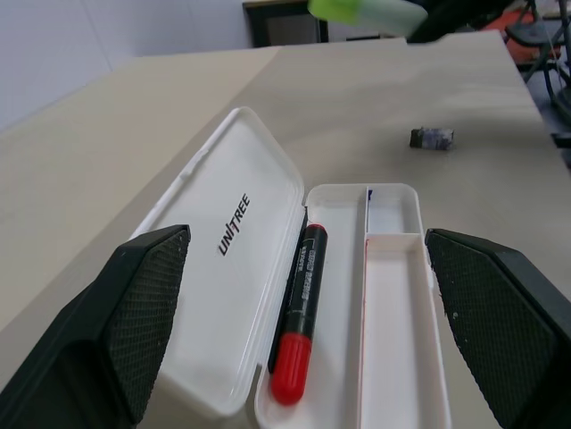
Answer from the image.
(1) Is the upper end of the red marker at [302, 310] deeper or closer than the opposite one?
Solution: deeper
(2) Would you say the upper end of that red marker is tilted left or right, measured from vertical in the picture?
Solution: right
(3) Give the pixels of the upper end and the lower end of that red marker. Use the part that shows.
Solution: [318, 224] and [284, 405]
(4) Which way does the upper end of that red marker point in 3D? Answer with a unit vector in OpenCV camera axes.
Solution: (0.19, -0.68, 0.70)
